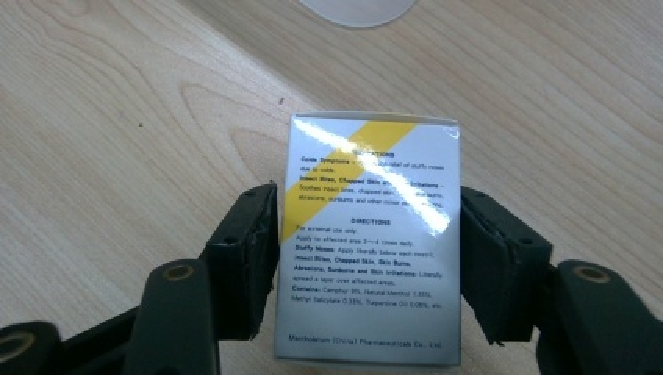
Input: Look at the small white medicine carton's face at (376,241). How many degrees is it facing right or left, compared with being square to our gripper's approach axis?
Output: 0 degrees
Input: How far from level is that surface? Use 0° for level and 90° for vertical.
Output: 1 degree
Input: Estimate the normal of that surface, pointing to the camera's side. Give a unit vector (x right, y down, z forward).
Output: [0.00, -0.14, -0.99]
